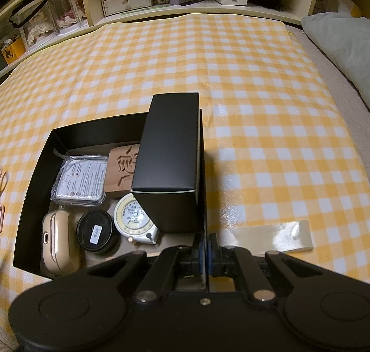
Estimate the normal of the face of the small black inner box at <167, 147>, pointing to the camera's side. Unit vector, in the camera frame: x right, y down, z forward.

x=-0.06, y=-0.51, z=-0.86

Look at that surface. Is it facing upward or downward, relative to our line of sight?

Upward

